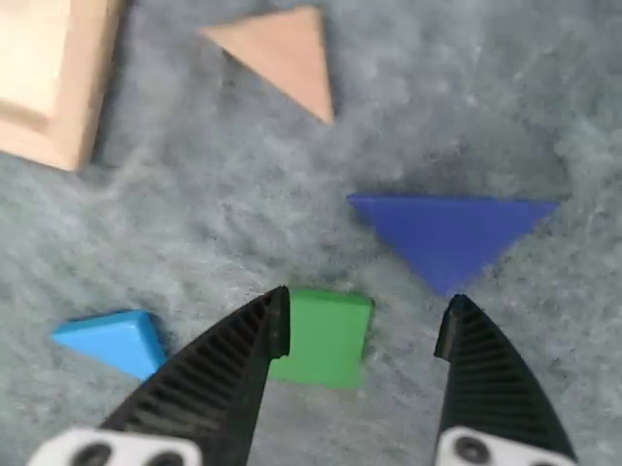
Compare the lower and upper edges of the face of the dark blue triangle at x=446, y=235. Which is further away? lower
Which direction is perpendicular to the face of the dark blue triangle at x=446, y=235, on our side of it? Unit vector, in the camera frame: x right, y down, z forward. [-0.05, 0.30, -0.95]
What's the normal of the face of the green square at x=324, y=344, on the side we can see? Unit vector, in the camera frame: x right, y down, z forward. [-0.03, 0.39, -0.92]
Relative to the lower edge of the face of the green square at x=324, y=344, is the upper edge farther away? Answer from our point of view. no
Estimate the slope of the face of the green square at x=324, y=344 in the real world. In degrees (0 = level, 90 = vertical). 4 degrees
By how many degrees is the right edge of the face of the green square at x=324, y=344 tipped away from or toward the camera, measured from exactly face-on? 0 degrees
